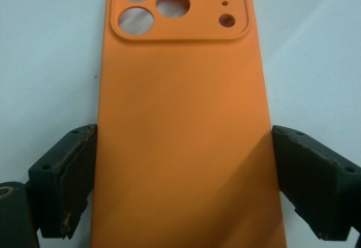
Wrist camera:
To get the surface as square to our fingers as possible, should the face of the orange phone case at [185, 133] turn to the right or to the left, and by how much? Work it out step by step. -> Normal (right, down, forward): (0.09, -0.24, -0.97)
Fingers: (-0.07, -0.30, 0.95)
Result: turn it 1° to the left
